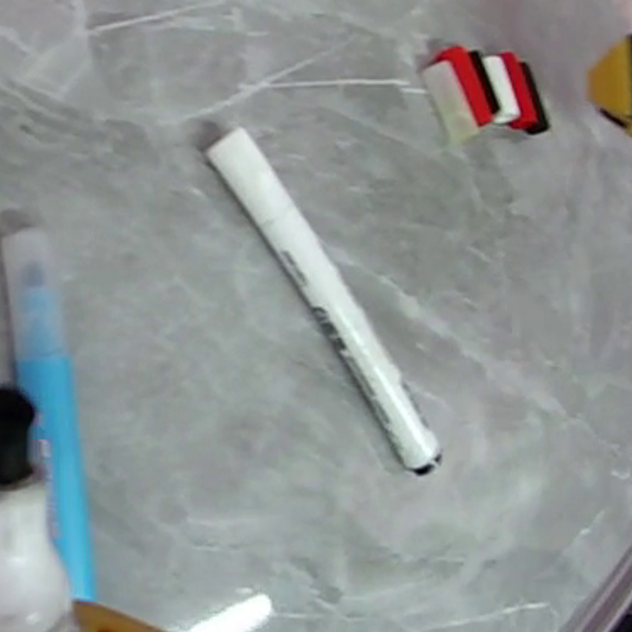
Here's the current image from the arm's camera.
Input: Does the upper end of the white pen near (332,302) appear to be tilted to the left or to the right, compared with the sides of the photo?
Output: Left.
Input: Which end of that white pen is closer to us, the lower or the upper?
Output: The upper end.
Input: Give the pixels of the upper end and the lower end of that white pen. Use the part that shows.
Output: (221,137) and (428,473)
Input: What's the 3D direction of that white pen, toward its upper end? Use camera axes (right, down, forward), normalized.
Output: (-0.53, -0.80, -0.27)
